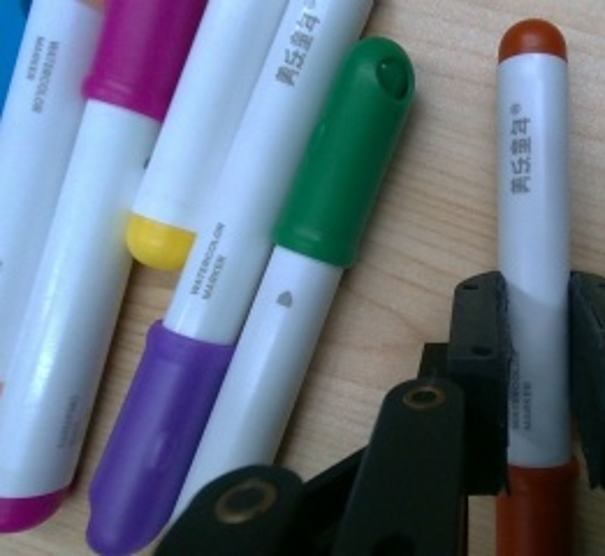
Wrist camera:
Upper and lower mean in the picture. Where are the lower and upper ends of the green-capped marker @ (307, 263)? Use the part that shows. (217, 505) and (391, 41)
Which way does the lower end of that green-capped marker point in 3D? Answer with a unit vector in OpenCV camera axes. [-0.33, 0.94, 0.09]
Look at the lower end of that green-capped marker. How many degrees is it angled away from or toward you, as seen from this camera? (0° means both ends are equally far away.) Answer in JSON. {"direction": "away", "degrees": 5}
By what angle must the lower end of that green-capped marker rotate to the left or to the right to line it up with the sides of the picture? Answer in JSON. {"turn": "right", "degrees": 21}
